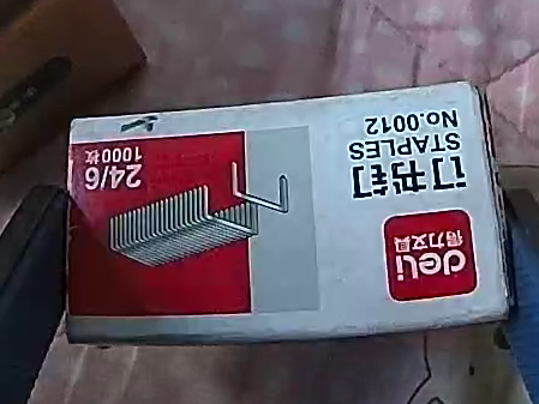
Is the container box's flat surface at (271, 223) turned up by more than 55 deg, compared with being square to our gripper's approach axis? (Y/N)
N
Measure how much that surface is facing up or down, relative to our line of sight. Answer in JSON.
{"direction": "up", "degrees": 11}
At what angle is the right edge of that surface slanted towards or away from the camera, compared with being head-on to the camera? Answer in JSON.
{"direction": "towards", "degrees": 8}
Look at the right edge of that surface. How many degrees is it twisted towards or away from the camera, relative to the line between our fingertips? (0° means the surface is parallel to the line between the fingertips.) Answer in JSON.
{"direction": "towards", "degrees": 7}
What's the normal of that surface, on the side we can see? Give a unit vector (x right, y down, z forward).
x=-0.13, y=-0.23, z=-0.97
